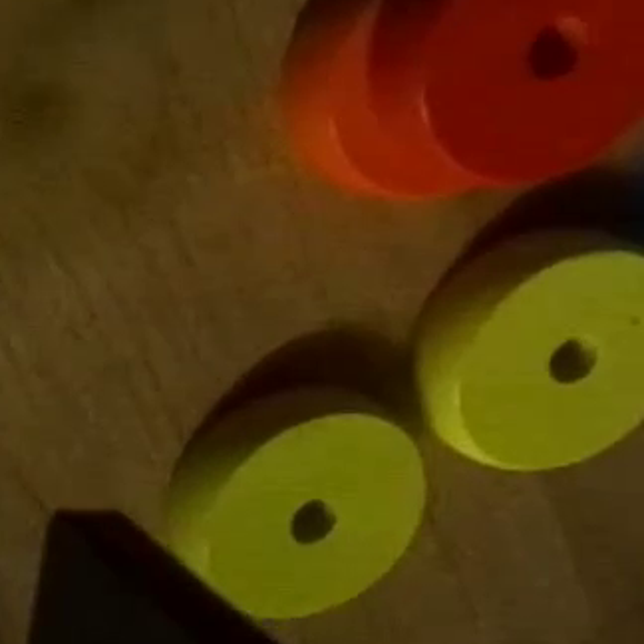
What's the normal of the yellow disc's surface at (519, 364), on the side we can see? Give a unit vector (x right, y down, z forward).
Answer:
(0.58, 0.34, -0.74)
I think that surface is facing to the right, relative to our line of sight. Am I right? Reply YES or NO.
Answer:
YES
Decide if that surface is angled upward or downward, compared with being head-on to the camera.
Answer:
Down.
